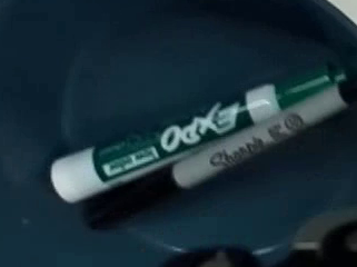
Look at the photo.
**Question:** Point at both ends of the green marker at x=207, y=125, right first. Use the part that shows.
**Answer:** x=343, y=69 and x=54, y=188

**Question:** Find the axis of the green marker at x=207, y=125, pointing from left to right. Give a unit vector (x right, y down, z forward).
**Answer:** x=0.85, y=-0.36, z=-0.39

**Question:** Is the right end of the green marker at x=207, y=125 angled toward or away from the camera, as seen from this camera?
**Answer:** toward

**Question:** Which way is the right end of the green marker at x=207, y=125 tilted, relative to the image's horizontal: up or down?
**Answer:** up

